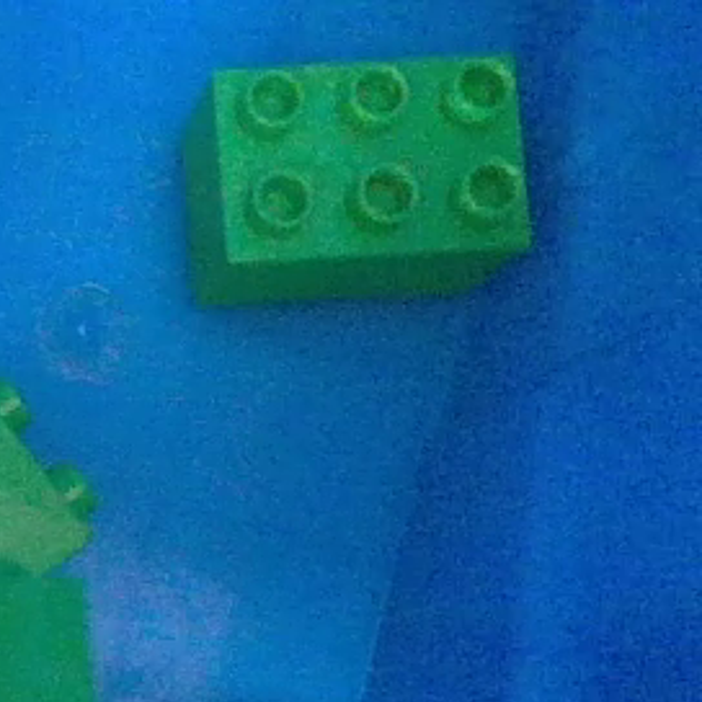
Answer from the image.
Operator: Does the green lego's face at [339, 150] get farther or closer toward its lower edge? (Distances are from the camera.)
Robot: Closer
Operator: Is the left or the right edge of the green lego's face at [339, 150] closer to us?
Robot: Left
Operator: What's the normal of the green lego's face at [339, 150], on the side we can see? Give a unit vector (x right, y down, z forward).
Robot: (0.39, -0.30, -0.87)
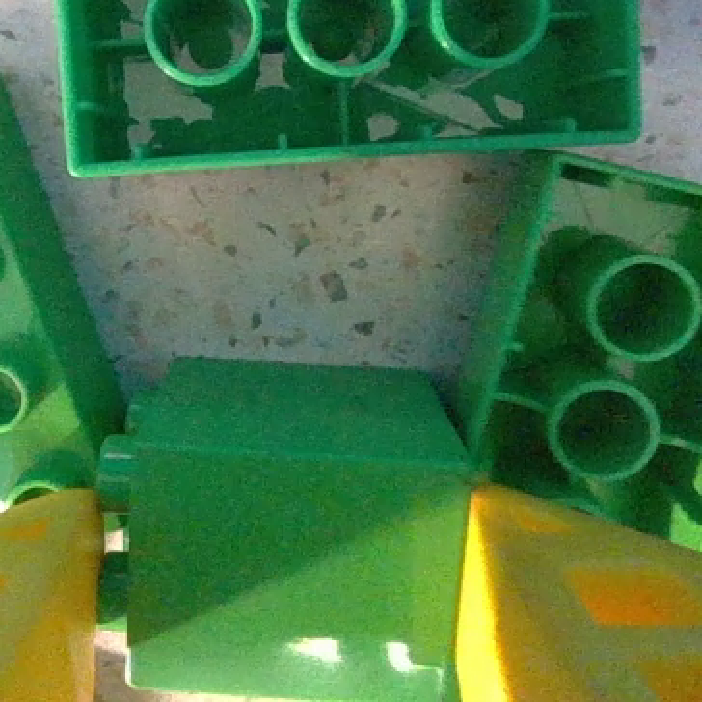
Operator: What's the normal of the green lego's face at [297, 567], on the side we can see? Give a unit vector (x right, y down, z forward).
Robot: (0.08, 0.30, -0.95)
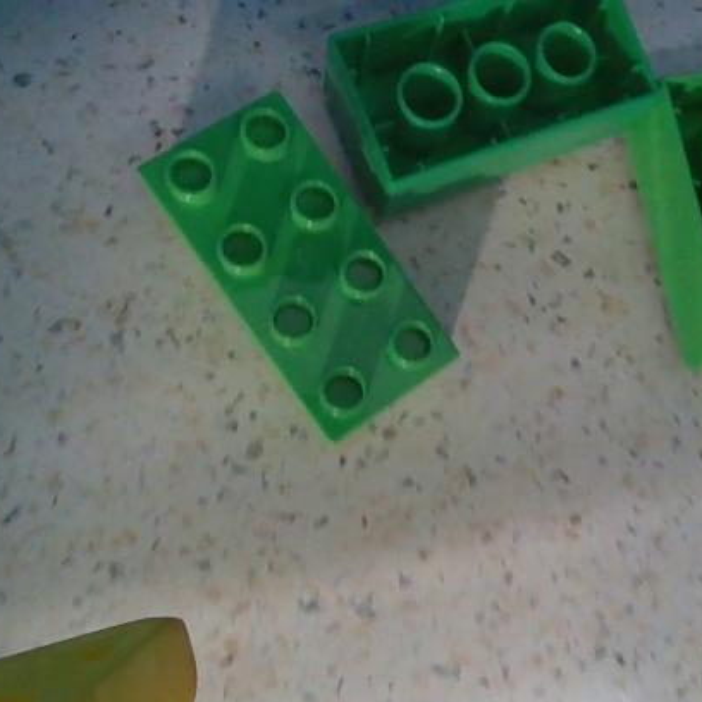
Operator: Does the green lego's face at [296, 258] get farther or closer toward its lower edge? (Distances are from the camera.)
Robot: Closer
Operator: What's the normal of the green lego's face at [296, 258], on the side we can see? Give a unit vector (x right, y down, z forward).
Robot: (0.09, -0.14, -0.99)
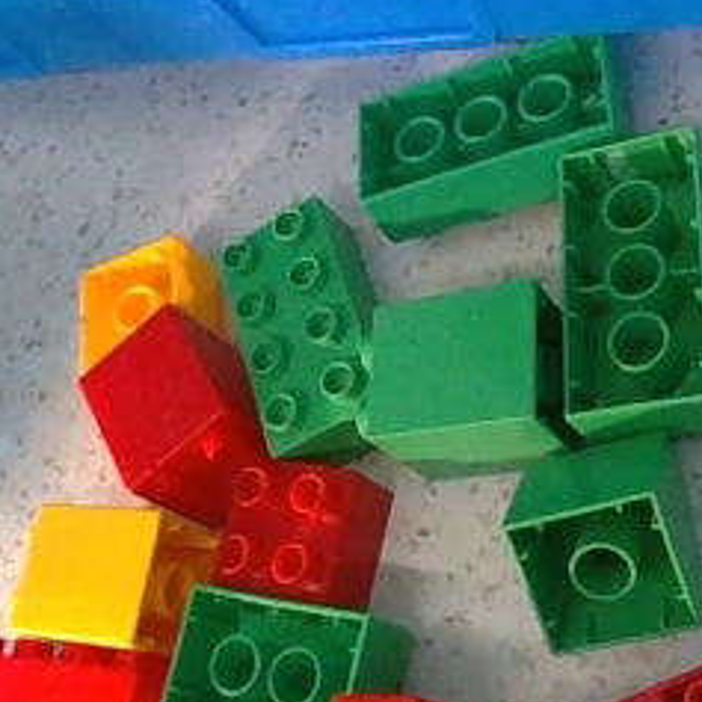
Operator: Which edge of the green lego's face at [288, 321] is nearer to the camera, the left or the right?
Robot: Right
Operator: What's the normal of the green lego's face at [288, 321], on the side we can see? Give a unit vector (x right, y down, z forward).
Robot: (-0.49, -0.37, -0.79)
